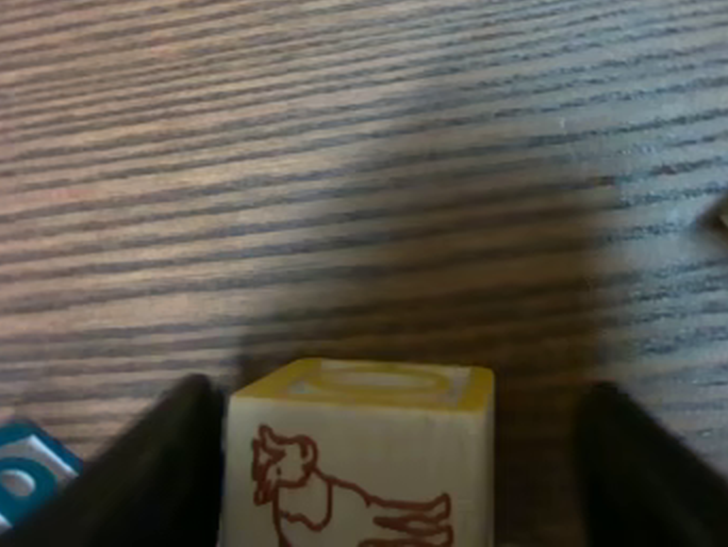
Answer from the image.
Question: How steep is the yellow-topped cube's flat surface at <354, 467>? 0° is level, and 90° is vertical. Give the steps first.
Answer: Normal (right, down, forward): [-0.13, 0.02, -0.99]
Up: [-0.23, 0.03, -0.97]
Result: 6 degrees

